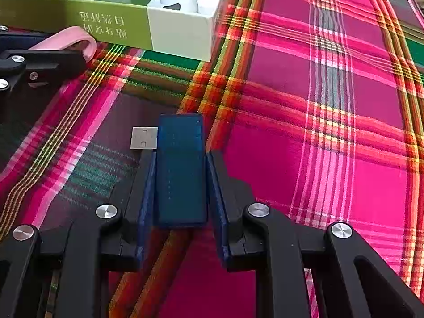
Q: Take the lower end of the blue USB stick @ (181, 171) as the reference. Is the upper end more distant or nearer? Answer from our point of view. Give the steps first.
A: Ends: upper (183, 114); lower (180, 228)
Axis, lower to upper (right, down, forward): (-0.03, -0.93, 0.37)
Result: More distant.
